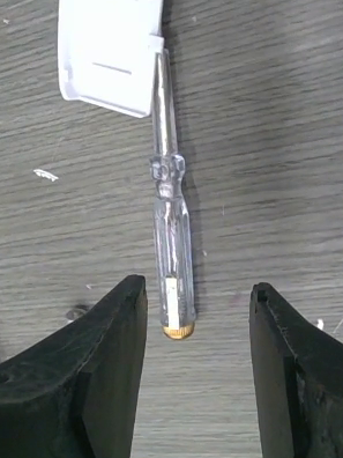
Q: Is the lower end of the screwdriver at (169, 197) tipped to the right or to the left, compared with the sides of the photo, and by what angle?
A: 4° to the right.
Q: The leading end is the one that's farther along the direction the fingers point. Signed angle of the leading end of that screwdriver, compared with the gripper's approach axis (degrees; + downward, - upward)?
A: -57
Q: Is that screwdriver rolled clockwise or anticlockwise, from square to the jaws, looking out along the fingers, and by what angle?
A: 4° anticlockwise.
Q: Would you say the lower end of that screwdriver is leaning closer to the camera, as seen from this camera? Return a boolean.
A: False
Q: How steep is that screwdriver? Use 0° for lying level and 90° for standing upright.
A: 6°.
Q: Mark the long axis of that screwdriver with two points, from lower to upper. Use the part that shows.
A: (179, 339) and (159, 49)
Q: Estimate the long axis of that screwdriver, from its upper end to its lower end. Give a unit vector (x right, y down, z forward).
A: [0.07, 0.96, 0.28]
